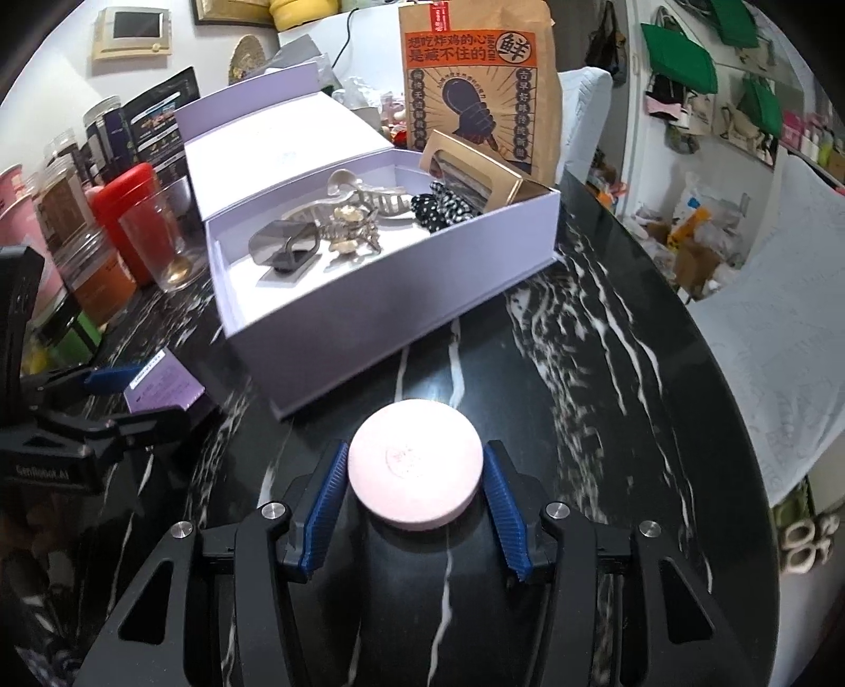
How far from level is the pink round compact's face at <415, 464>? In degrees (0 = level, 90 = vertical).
3°
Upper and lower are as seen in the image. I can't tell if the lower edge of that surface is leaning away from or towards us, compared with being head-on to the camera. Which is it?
towards
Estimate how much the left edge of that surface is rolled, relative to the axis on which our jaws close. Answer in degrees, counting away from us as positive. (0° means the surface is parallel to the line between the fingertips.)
5
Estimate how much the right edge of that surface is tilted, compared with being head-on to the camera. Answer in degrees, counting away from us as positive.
-5
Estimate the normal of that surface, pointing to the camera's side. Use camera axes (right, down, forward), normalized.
(-0.07, -0.66, -0.74)
